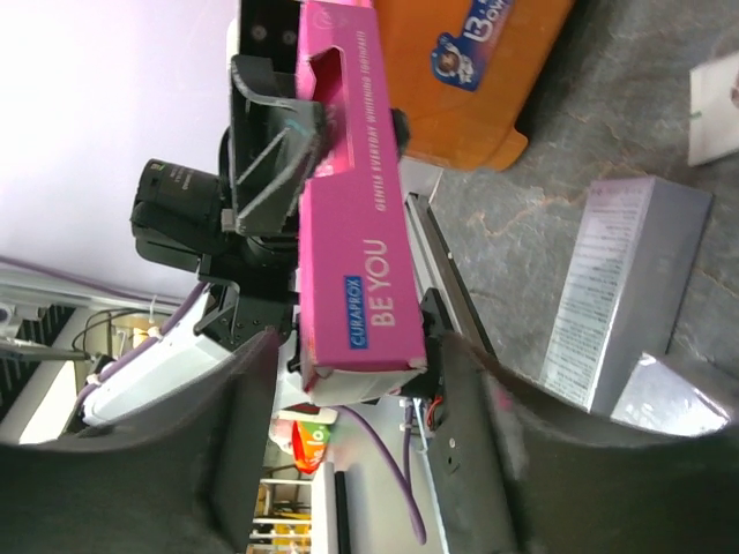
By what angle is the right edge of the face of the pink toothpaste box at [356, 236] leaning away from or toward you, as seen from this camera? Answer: 10 degrees away from me
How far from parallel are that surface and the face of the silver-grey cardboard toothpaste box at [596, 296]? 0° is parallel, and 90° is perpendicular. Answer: 81 degrees
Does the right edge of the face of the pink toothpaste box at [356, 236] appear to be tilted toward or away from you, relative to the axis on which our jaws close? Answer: away from me
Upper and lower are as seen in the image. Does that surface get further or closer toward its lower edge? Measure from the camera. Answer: closer
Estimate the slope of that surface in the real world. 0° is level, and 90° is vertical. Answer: 82 degrees
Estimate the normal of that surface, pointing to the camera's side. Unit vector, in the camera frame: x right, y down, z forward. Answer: x=0.17, y=-0.43, z=-0.89
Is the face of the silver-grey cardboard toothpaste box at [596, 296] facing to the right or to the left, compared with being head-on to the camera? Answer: to the left
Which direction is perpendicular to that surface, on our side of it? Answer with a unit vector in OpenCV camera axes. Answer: x=-0.95, y=-0.18, z=-0.27
